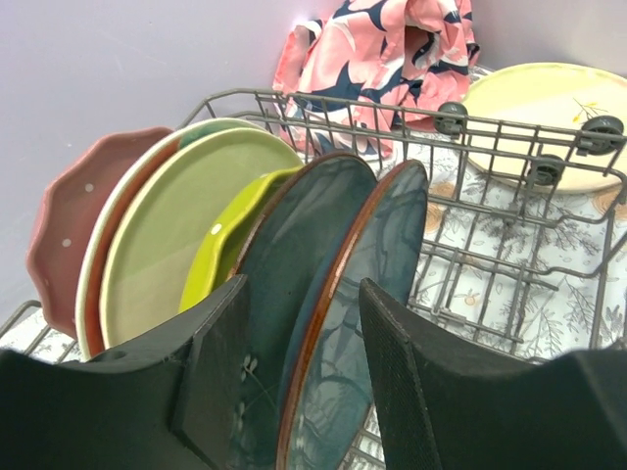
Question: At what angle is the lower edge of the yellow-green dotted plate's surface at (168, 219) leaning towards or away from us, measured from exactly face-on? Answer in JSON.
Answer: {"direction": "away", "degrees": 10}

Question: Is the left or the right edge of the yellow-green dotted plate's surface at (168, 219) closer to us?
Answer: Left

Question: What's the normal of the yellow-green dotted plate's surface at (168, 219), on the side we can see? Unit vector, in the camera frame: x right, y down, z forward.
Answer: [0.83, 0.17, -0.53]

